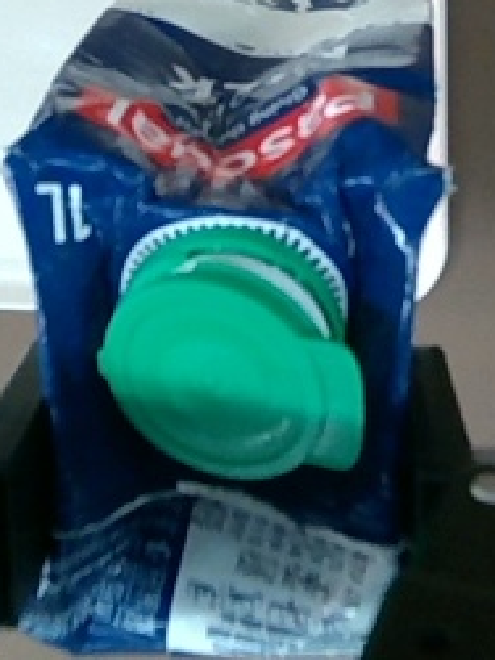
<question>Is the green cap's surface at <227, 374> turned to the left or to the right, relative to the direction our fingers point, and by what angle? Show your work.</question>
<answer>Normal (right, down, forward): x=-0.21, y=0.55, z=-0.81
Fingers: x=0.05, y=-0.39, z=0.92
Result: 10° left.</answer>
